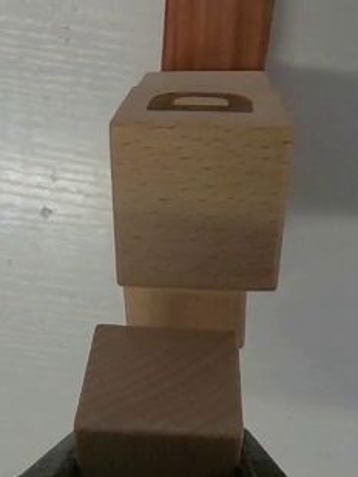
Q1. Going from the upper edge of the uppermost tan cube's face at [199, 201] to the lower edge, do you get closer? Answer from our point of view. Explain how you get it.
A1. Normal (right, down, forward): [-0.08, 0.39, -0.92]
Result: No.

